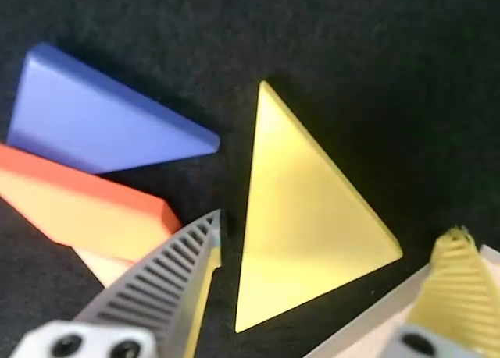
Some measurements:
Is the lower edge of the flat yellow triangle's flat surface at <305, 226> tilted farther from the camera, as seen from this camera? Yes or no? yes
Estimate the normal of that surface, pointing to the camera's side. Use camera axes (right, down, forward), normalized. (-0.09, 0.58, -0.81)
